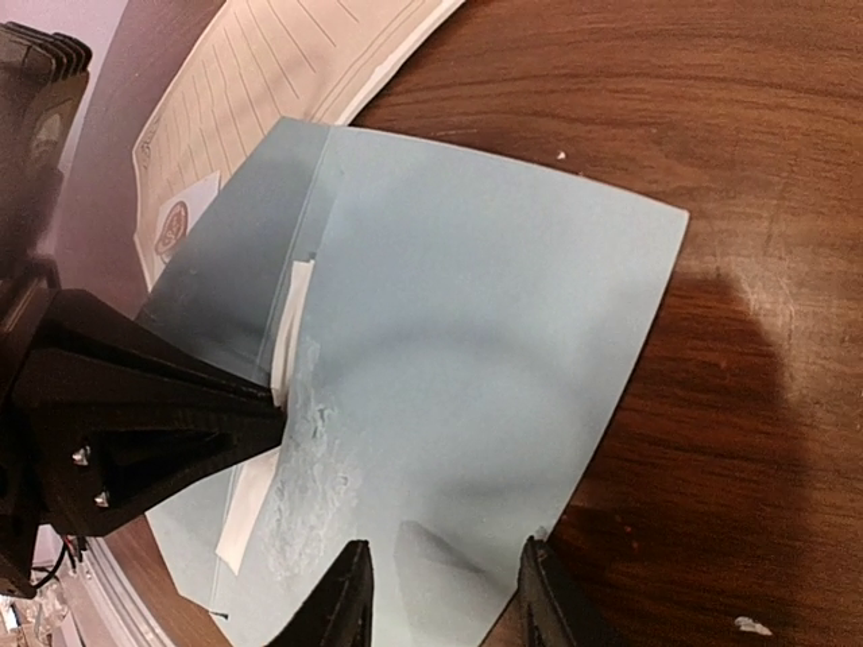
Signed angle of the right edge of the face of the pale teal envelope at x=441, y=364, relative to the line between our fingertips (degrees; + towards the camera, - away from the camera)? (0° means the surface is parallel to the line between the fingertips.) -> 31
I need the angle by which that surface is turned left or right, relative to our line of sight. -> left by 31 deg
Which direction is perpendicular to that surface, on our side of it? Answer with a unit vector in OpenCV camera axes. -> [-0.54, -0.07, -0.84]
